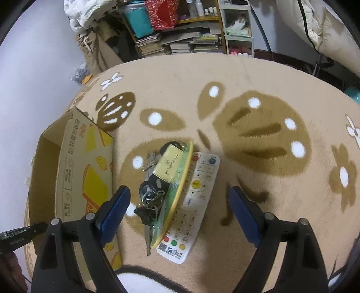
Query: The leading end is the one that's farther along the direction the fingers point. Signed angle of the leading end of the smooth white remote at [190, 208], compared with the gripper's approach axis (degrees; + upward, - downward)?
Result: 54
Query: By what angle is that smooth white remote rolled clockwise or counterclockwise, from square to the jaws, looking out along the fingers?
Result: 22 degrees CW
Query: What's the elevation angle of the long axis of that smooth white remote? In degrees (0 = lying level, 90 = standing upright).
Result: 2 degrees
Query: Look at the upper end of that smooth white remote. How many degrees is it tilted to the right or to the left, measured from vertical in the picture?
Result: 19 degrees right
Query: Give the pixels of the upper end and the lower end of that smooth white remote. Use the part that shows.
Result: [207, 152] and [170, 261]
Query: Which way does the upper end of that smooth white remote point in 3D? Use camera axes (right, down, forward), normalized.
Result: x=0.32, y=-0.87, z=0.37
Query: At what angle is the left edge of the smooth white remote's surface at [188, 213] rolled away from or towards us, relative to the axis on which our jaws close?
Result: 22 degrees away
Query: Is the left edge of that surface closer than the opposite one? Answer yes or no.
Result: no
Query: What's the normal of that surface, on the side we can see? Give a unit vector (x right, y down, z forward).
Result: x=-0.37, y=-0.47, z=-0.80
